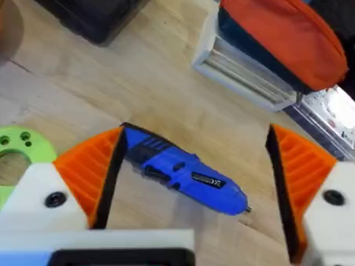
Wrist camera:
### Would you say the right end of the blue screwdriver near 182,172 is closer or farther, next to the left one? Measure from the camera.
Farther

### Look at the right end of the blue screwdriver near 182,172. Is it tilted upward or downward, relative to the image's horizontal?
Down

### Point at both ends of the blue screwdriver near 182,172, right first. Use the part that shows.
250,211 and 116,134

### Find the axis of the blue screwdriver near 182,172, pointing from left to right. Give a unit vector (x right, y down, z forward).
[0.84, 0.51, 0.18]

